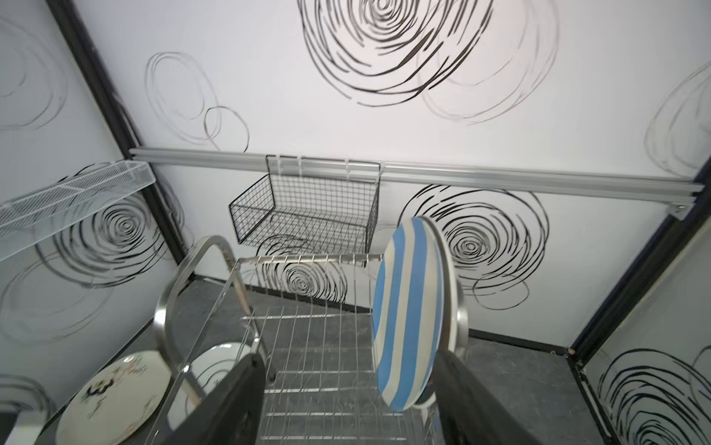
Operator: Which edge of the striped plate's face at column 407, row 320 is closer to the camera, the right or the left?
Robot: right
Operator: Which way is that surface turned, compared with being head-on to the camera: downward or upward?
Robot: up
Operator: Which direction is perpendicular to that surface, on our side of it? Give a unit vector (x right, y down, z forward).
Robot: (-0.96, -0.21, -0.19)
